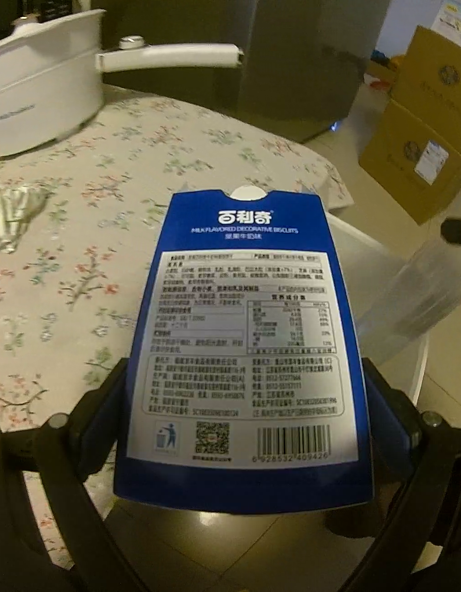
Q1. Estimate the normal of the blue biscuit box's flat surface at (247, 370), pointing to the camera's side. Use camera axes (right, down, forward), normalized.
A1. [-0.04, -0.55, -0.83]

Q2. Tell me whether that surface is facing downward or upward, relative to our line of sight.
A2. up

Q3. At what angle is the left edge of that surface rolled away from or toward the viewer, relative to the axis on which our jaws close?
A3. 1° away

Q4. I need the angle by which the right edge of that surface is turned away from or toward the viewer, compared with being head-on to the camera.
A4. 0°

